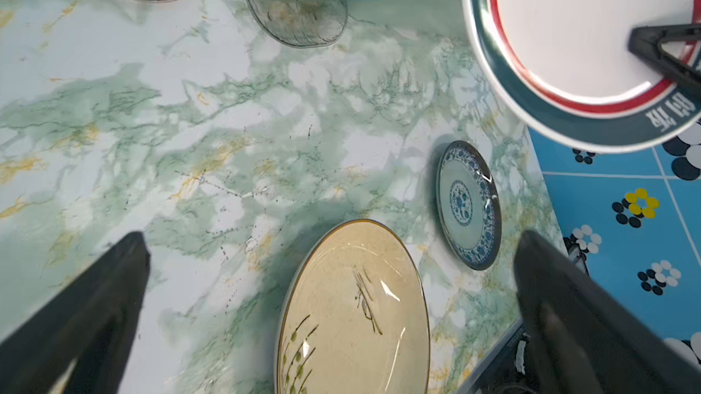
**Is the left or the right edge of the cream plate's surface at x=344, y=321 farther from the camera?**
The right edge.

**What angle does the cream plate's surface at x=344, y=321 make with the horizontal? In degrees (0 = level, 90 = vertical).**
1°.

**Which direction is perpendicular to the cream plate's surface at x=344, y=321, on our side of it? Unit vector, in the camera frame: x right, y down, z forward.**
x=0.69, y=-0.04, z=-0.72

